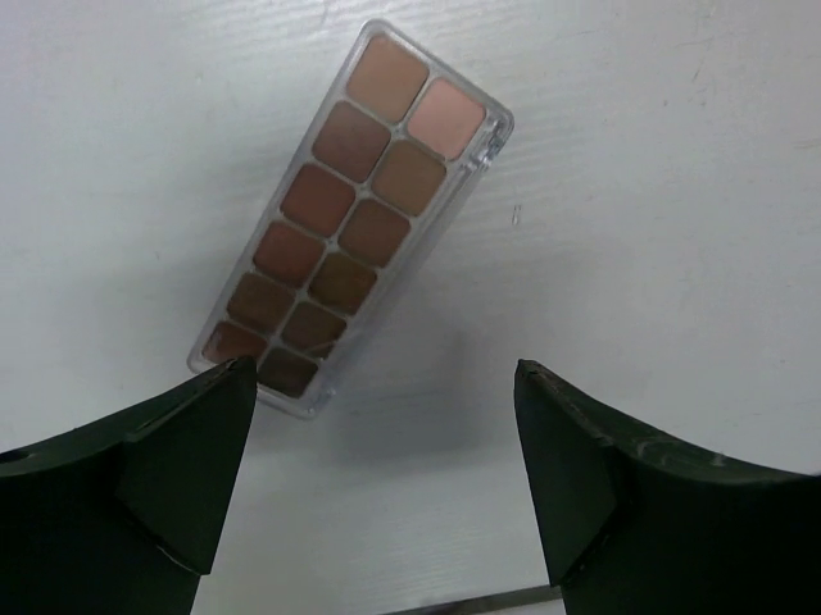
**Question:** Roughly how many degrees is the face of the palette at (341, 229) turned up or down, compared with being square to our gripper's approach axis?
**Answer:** 25° up.

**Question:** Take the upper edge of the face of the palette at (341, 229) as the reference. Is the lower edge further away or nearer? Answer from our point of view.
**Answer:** Further away.

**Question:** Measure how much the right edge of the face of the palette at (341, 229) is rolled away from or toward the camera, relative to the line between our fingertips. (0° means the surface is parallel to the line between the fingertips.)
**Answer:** 6° away.

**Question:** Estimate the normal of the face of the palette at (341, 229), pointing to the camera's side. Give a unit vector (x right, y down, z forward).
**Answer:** (0.10, 0.43, -0.90)

